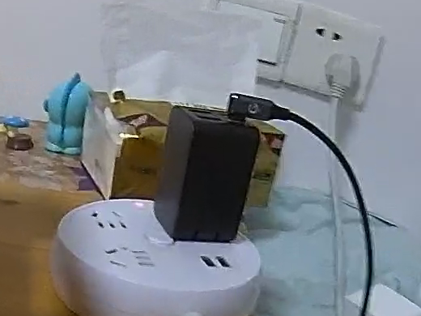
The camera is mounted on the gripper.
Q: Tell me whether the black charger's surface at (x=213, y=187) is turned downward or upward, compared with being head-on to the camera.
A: downward
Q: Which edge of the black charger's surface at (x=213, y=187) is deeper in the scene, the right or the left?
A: the right edge
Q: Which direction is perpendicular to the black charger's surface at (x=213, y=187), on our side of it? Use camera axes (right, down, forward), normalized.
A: (0.28, 0.31, -0.91)
